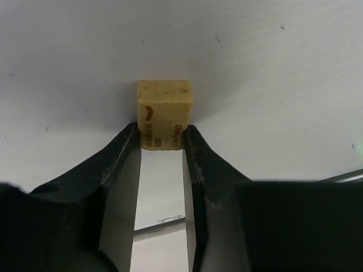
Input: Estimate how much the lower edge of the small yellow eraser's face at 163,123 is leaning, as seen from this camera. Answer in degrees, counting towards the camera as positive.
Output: -52
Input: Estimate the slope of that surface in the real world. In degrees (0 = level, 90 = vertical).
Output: 2°.
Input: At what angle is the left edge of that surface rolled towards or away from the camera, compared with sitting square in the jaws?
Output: Towards the camera by 3°.
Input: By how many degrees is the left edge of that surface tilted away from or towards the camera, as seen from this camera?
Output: Towards the camera by 3°.
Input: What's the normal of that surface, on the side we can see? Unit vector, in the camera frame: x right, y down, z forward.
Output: [0.07, 0.81, -0.58]
